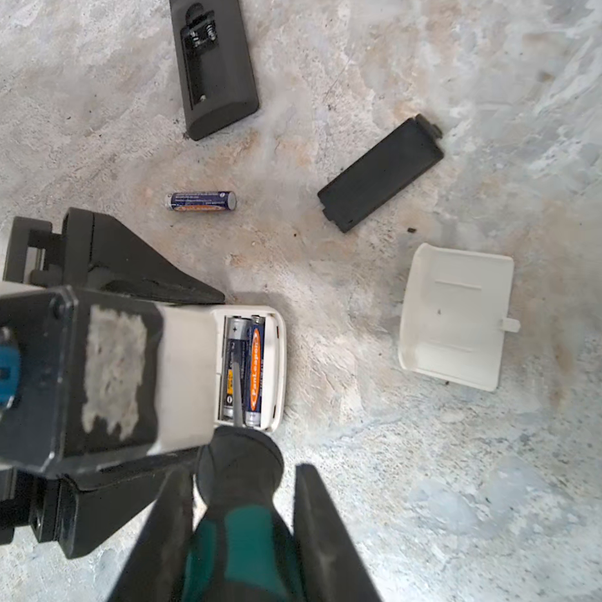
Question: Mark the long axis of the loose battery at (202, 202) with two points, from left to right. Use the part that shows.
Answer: (168, 202) and (236, 201)

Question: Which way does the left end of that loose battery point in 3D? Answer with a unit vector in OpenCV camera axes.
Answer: (-0.93, -0.08, 0.35)

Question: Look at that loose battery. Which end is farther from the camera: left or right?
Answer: left

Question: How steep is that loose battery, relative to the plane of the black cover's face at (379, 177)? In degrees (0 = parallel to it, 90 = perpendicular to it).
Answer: 1 degree

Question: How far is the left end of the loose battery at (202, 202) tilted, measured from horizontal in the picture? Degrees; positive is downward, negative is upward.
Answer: 1

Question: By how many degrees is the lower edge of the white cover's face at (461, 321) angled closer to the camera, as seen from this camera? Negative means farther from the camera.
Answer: 4

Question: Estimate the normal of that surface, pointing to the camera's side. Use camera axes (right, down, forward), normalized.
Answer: (-0.32, -0.10, -0.94)

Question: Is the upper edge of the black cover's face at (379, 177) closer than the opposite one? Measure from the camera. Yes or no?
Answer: no

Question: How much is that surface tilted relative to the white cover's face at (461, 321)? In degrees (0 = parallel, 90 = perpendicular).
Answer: 2 degrees

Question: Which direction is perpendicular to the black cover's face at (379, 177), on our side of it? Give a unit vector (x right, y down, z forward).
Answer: (-0.35, -0.11, -0.93)

